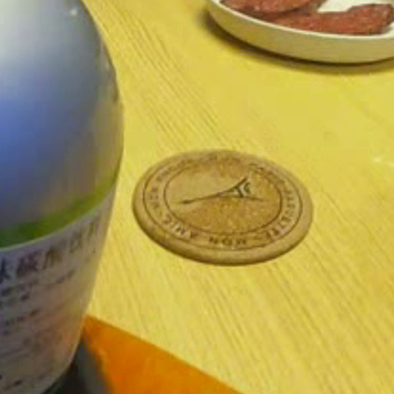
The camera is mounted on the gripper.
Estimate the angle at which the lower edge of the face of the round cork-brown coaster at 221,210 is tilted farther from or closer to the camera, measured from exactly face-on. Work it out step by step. Normal (right, down, forward): (0.15, -0.73, -0.67)
Result: Closer to the camera by 46°
